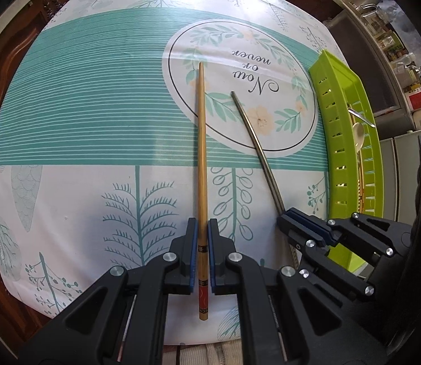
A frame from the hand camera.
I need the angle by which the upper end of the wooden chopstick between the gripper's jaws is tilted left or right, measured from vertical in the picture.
1 degree left
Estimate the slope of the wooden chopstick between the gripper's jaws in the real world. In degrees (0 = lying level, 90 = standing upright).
4 degrees
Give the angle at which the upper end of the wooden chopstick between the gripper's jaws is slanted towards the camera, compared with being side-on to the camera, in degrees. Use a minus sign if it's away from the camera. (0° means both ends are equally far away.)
-6
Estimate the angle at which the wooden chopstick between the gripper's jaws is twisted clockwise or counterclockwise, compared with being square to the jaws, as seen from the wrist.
1 degree counterclockwise
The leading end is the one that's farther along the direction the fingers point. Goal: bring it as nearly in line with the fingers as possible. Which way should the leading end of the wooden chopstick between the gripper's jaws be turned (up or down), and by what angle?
turn it 66 degrees down
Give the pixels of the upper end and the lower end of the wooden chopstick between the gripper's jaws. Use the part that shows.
(201, 62) and (204, 320)
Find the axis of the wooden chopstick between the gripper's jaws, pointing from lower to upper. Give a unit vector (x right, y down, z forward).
x=-0.02, y=-0.99, z=0.11
